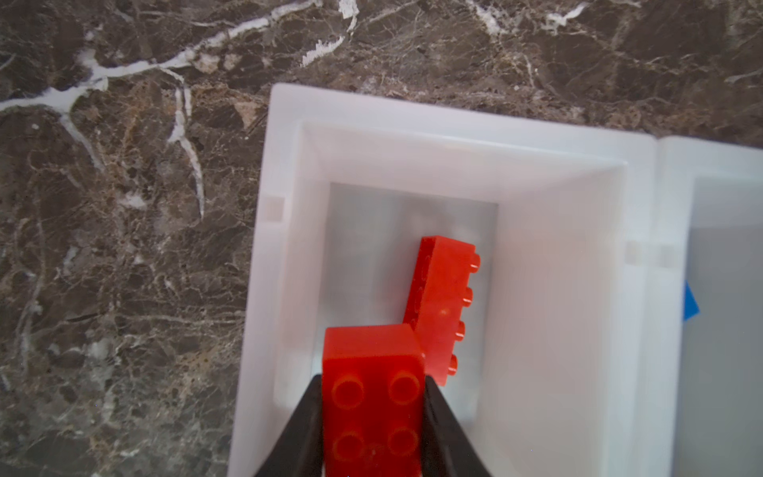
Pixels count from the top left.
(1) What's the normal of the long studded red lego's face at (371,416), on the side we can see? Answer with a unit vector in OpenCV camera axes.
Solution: [0.07, -0.02, -1.00]
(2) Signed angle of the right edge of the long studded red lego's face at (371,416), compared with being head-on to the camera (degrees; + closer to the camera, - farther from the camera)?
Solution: -2
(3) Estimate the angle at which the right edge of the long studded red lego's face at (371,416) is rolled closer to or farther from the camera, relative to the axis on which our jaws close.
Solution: Farther by 1°.
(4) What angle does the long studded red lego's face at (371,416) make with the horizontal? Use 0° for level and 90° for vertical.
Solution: 0°.
